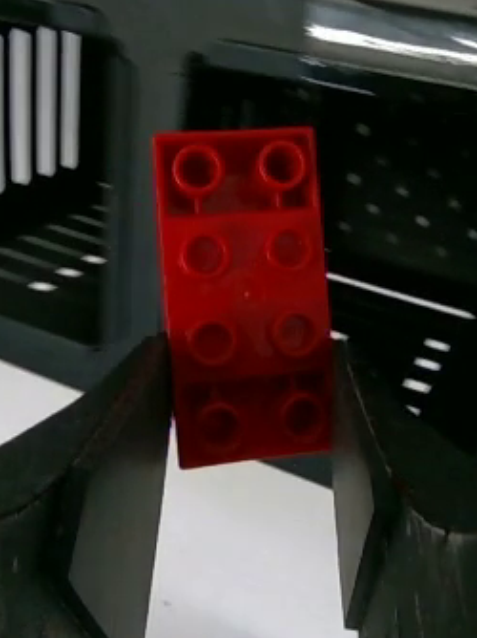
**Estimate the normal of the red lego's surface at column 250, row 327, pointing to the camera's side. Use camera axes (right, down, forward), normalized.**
x=0.05, y=0.06, z=-1.00

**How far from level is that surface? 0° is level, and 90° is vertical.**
35°.

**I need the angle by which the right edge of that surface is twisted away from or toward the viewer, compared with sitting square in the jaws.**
Away by 7°.

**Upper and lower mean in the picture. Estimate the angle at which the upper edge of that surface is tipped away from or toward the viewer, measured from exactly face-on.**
Toward by 4°.

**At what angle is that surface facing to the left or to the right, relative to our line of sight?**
Right by 4°.

